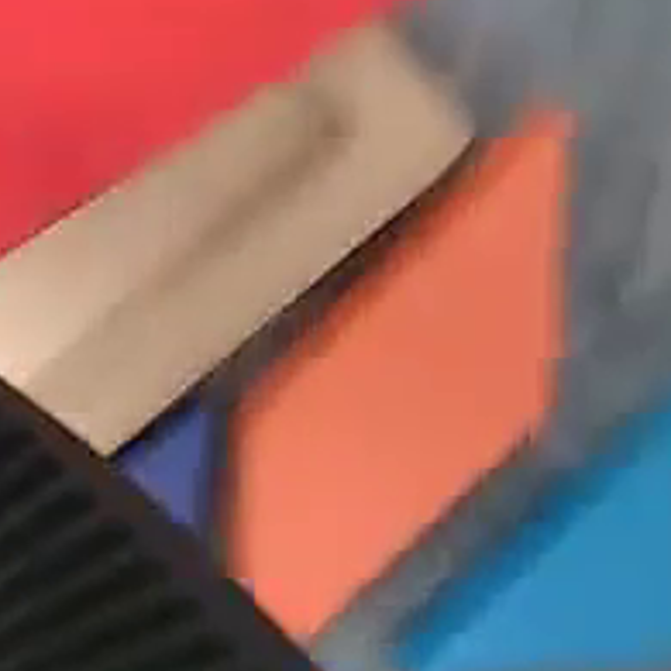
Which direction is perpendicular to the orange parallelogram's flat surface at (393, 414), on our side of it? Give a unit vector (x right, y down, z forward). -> x=0.29, y=0.35, z=-0.89
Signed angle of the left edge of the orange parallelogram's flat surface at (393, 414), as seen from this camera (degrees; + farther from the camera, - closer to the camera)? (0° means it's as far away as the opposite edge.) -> -20
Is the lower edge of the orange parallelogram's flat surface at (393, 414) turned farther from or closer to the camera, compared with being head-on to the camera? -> Farther from the camera
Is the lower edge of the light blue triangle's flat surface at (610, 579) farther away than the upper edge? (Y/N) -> Y
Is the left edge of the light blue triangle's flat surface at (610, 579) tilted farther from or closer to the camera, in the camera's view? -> Closer to the camera
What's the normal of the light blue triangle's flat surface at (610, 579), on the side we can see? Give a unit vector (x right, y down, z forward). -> x=0.27, y=0.37, z=-0.89
